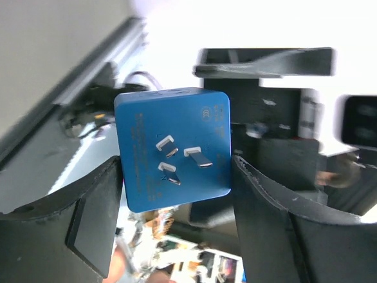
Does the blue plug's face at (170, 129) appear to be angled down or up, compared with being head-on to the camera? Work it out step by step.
Normal (right, down, forward): [0.24, 0.24, -0.94]
Result: down
